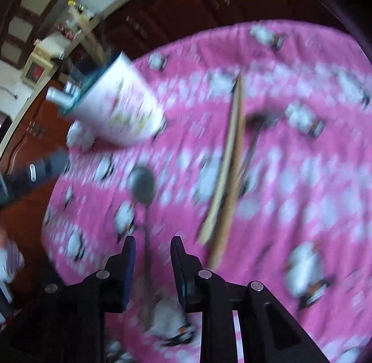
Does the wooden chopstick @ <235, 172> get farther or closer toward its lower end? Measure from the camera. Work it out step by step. Ends: lower <211, 269>; upper <239, 73>
Axis, upper to lower (right, down, forward): (-0.25, 0.91, -0.33)
Result: Closer.
